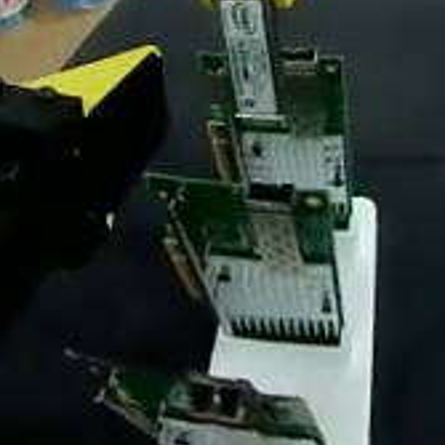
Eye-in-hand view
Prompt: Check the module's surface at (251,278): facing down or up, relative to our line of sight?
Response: Down.

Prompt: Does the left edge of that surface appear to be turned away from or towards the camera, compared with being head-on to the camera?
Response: Away from the camera.

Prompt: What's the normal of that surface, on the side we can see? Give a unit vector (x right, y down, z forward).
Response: (-0.23, 0.78, -0.58)

